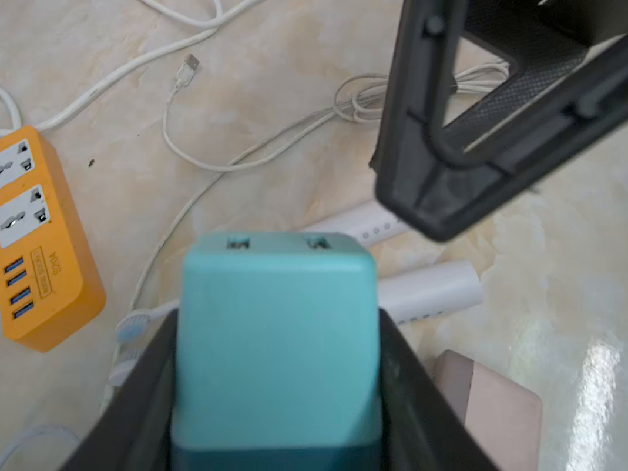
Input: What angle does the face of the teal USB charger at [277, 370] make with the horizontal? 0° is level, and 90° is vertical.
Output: 35 deg
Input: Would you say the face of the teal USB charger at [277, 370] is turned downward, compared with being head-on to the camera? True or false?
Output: true
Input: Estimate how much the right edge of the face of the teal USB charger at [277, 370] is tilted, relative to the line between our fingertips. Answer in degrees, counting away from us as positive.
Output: 4
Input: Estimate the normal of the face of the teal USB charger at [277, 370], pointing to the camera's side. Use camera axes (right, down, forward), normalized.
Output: [0.15, 0.18, -0.97]
